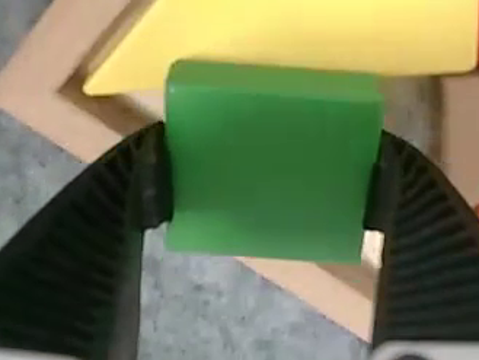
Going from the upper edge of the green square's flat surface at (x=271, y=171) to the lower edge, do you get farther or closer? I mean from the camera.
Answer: farther
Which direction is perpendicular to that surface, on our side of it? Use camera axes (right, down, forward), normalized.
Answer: x=-0.08, y=0.60, z=-0.80
